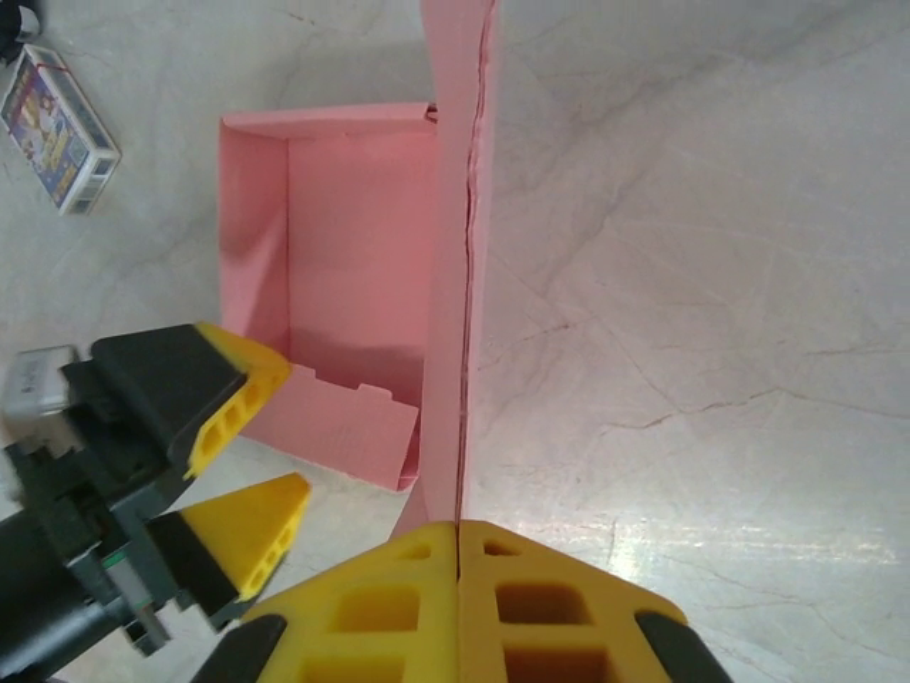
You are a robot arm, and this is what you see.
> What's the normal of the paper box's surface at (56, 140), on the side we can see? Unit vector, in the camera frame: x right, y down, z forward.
(-0.44, 0.18, -0.88)
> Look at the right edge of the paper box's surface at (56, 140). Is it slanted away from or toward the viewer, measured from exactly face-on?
Toward the viewer
